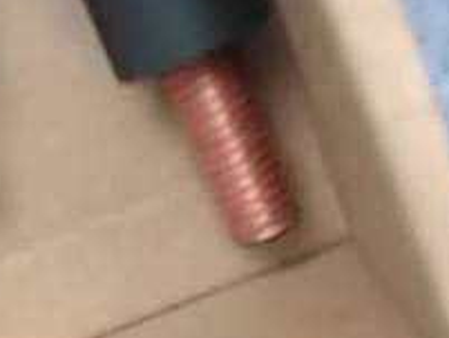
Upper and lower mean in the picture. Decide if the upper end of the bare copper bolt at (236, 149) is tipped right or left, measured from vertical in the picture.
Left.

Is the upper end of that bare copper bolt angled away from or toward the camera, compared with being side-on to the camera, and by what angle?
Toward by 9°.

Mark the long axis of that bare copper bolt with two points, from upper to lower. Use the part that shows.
(197, 57) and (274, 238)

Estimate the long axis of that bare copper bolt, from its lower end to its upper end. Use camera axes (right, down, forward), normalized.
[-0.39, -0.90, -0.17]

